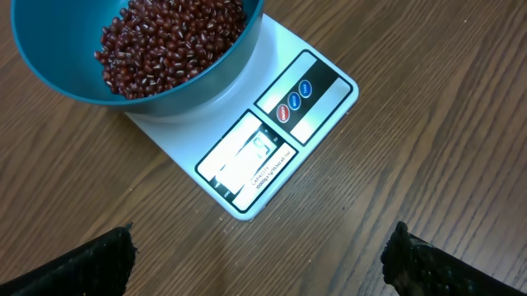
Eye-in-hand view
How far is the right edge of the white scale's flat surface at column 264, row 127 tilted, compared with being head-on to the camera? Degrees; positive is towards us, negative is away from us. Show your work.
Normal (right, down, forward): (-0.04, -0.17, -0.98)
Result: 2
